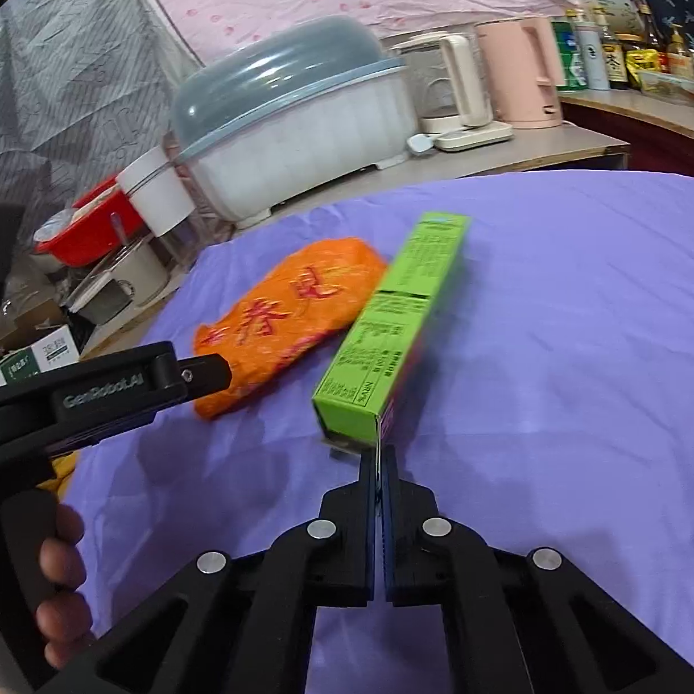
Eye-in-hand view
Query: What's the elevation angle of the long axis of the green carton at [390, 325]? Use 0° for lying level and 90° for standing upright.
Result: 2°
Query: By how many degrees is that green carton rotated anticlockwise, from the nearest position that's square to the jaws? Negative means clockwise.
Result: -31
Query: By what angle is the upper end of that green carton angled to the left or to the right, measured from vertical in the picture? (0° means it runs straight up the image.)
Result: 27° to the right
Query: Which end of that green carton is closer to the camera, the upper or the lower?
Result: The lower end
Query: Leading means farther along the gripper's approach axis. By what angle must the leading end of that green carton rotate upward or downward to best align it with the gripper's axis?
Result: Turn it 44° downward
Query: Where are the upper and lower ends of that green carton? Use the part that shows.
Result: [450, 208] and [331, 443]
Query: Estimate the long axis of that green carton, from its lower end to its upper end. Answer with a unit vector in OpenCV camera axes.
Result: (0.42, -0.75, 0.50)
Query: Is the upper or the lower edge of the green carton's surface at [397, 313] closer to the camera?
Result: The lower edge
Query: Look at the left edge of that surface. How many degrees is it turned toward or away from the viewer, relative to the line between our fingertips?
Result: 8° away from the viewer
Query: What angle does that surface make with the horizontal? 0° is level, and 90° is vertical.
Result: 11°
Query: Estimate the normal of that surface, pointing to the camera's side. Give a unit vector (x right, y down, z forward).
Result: (-0.20, -0.63, -0.75)
